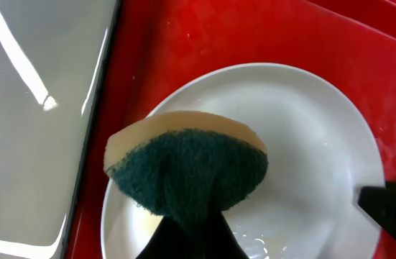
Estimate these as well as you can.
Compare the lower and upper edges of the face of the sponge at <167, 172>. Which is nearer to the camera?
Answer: the upper edge
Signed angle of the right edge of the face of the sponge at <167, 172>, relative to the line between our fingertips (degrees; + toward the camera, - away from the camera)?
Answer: -2
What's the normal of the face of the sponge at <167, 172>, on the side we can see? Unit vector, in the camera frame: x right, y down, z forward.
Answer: [0.05, 0.10, -0.99]
